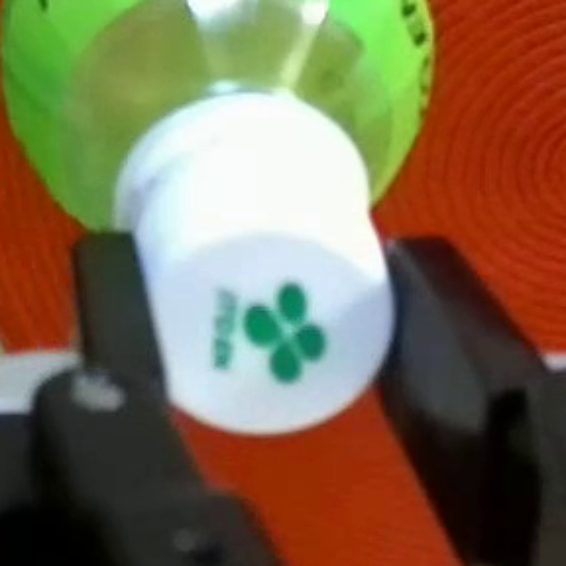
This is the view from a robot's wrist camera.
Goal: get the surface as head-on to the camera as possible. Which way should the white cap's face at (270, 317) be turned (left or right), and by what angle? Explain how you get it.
Normal (right, down, forward): [0.11, 0.44, -0.89]
Result: turn it 6° left
